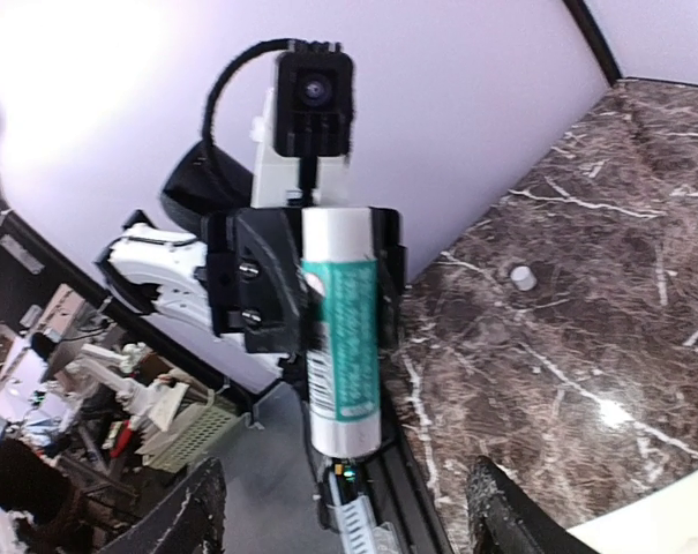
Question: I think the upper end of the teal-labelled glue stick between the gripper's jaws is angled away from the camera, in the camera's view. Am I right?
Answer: no

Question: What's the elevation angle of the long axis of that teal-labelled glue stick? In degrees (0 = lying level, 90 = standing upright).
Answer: 41 degrees

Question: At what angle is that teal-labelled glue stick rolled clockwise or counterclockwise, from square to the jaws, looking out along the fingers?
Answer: 1 degree counterclockwise

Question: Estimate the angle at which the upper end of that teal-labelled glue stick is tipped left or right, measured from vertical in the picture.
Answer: 1 degree left

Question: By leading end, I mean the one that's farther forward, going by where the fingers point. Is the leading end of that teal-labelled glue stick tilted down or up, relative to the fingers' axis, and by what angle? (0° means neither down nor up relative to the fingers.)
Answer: 71 degrees up

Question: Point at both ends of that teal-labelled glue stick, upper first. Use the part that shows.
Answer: (343, 206) and (347, 458)

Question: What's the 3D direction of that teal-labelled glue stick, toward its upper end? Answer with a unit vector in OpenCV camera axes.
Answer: x=-0.01, y=-0.99, z=-0.11

